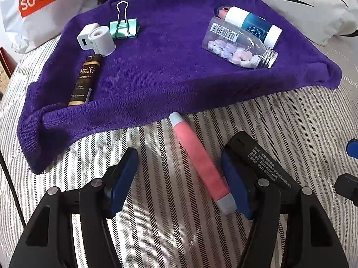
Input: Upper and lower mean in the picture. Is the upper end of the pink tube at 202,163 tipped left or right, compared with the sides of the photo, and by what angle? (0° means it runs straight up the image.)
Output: Left by 31°
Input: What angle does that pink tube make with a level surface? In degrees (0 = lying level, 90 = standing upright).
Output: 2°
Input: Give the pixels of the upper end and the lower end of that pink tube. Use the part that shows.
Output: 172,112 and 232,213
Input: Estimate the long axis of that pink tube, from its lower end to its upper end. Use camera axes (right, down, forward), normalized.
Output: (-0.47, -0.83, 0.32)
